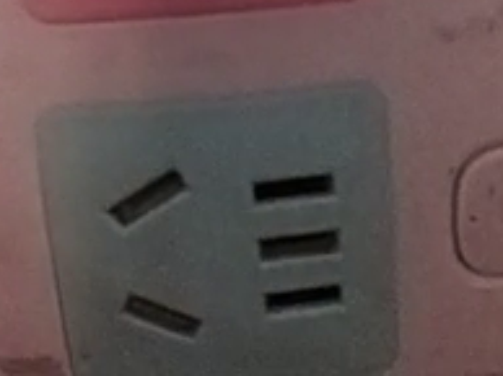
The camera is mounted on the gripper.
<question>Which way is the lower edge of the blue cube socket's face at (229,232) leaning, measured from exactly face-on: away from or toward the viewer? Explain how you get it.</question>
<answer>Normal (right, down, forward): [0.06, 0.35, -0.93]
Result: away</answer>
